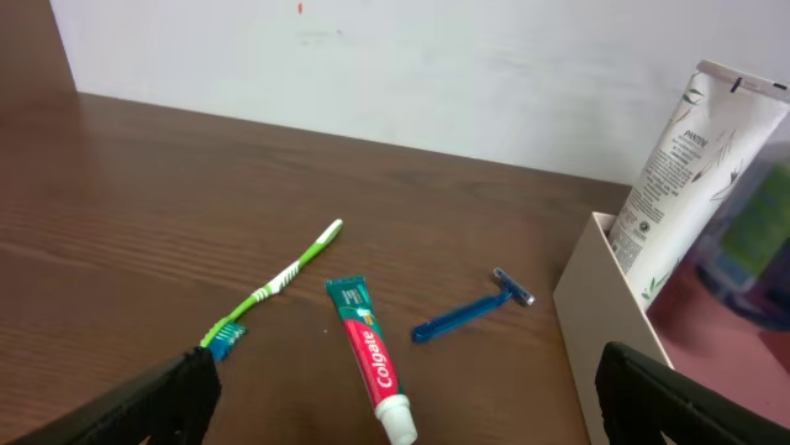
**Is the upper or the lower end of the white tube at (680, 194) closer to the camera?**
upper

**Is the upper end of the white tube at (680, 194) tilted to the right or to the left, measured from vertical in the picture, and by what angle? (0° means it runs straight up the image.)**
31 degrees right

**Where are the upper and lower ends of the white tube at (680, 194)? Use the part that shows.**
(755, 70) and (619, 297)

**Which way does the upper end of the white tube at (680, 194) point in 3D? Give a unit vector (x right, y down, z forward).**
(0.22, -0.87, -0.45)

